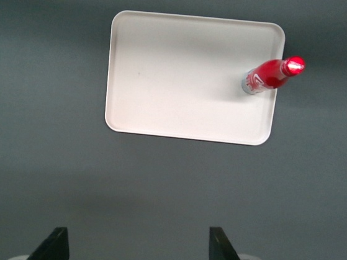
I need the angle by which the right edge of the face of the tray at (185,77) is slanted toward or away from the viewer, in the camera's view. away from the viewer by 6 degrees
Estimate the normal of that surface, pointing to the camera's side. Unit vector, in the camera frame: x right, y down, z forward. x=0.06, y=0.06, z=-1.00
